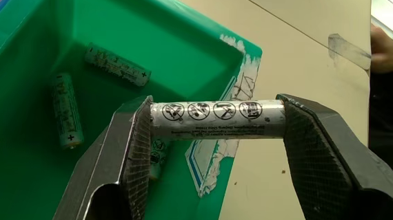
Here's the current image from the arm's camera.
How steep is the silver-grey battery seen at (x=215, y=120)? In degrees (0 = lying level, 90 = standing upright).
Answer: 29°
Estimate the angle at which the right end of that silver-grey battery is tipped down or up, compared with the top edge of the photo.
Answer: 1° up
